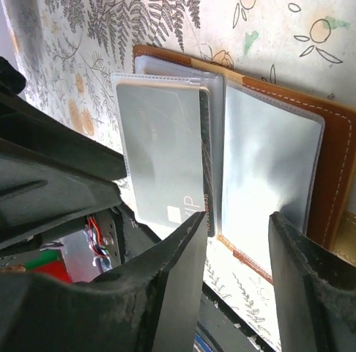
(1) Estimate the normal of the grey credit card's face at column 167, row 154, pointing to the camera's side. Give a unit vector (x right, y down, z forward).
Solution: (-0.48, 0.42, -0.77)
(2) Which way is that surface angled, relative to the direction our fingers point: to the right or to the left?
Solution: left
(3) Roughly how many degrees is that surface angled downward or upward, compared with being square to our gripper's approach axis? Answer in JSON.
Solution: {"direction": "up", "degrees": 23}
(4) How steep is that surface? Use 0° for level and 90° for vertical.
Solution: 27 deg
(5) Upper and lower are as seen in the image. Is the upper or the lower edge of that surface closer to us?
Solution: upper
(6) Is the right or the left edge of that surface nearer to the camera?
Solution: right
